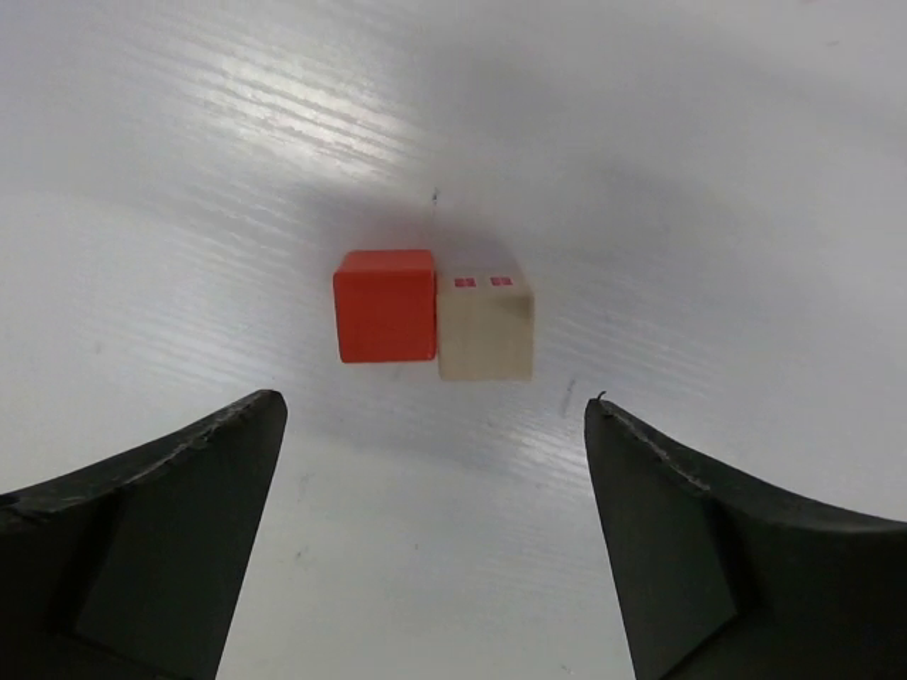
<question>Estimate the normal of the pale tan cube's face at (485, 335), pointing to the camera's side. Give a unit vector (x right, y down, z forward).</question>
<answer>(0.04, 0.33, -0.94)</answer>
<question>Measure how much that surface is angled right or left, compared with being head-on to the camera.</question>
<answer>Right by 6°.</answer>
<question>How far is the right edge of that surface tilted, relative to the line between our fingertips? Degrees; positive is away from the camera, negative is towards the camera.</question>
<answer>3</answer>
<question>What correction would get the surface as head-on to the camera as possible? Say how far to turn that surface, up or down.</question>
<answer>Turn it up by 19°.</answer>
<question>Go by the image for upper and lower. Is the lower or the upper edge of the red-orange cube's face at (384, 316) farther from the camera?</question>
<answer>Lower.</answer>
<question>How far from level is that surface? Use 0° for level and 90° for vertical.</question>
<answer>1°.</answer>
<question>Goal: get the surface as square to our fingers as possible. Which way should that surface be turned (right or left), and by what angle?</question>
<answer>Turn it left by 3°.</answer>
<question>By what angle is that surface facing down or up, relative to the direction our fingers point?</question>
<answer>Up by 30°.</answer>
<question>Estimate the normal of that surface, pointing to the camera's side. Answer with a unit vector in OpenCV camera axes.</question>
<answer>(0.04, 0.35, -0.94)</answer>
